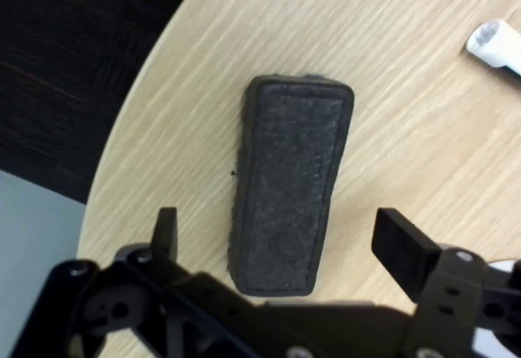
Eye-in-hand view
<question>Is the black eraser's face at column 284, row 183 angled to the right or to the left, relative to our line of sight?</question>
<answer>right</answer>
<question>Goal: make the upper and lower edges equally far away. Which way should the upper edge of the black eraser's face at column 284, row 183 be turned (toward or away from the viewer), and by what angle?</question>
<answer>turn it away from the viewer by 22°</answer>
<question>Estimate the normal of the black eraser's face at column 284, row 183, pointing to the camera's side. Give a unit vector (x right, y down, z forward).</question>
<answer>[0.22, 0.34, -0.91]</answer>
